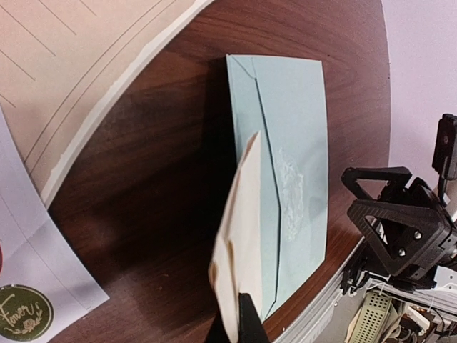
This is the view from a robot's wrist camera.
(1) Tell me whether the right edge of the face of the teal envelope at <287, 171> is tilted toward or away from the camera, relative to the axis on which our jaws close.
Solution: Away.
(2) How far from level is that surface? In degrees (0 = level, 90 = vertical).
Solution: 0°.
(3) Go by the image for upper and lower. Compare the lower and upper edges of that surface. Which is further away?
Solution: Lower.
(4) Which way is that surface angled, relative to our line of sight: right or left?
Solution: Right.
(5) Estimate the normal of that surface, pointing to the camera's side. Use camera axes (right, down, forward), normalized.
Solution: [0.67, 0.14, -0.73]
